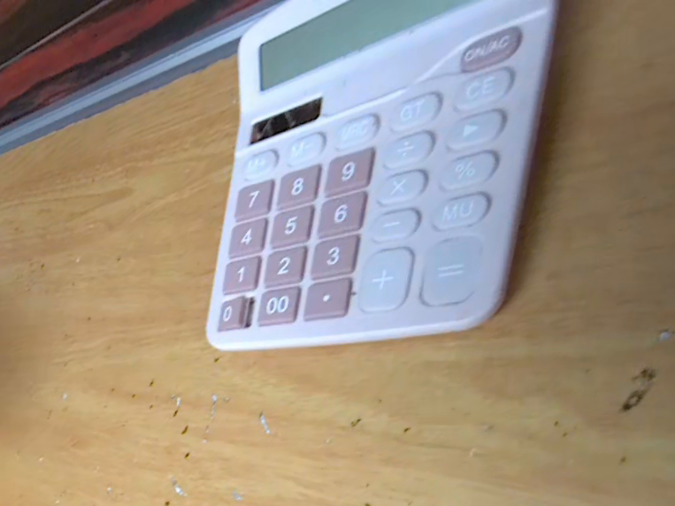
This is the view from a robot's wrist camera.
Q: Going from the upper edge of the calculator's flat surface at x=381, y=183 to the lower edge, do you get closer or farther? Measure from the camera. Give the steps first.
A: Normal (right, down, forward): [-0.40, -0.39, -0.83]
Result: closer
